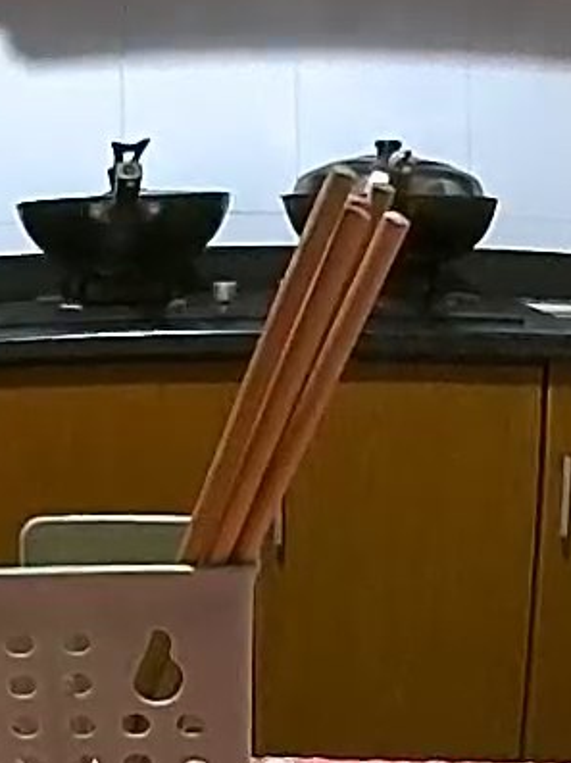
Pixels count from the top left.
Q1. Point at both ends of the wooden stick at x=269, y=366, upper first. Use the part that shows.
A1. x=341, y=168 and x=197, y=565

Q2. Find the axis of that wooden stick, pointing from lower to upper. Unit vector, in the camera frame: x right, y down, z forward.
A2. (0.32, -0.86, -0.39)

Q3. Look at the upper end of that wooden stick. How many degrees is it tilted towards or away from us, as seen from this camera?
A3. Towards by 23 degrees.

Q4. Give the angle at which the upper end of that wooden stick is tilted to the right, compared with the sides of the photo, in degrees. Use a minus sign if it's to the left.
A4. 20

